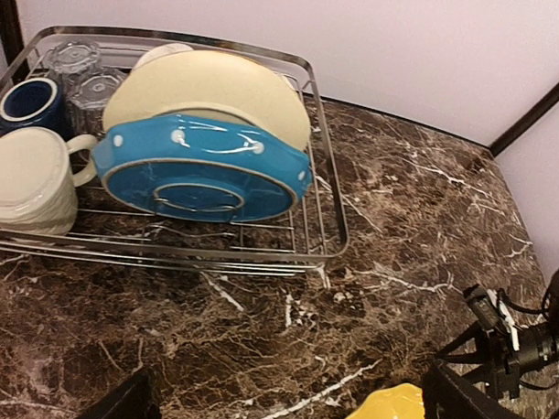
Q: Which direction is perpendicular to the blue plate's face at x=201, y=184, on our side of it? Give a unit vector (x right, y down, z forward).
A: x=-0.02, y=0.95, z=-0.30
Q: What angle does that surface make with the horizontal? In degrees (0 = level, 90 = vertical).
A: 76°
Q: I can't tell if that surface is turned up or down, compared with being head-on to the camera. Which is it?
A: Down
